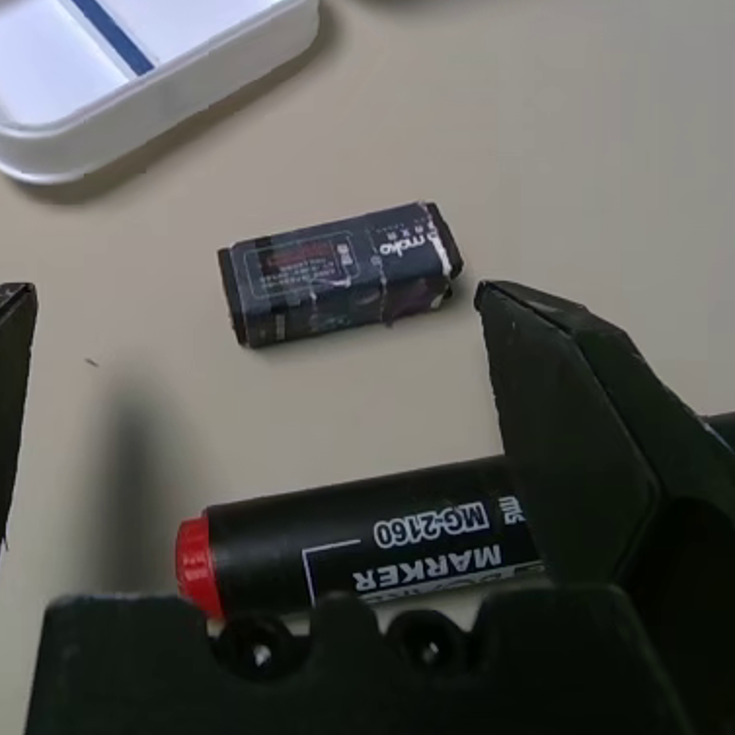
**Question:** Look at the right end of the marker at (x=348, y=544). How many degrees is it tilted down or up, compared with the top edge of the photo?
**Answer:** 8 deg up

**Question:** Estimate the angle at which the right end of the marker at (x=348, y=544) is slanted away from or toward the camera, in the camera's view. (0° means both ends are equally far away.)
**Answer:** 3 deg away from the camera

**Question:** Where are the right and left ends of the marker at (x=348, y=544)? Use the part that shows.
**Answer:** (x=529, y=517) and (x=176, y=569)

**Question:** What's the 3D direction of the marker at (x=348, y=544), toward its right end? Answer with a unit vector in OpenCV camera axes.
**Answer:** [0.98, -0.17, 0.11]

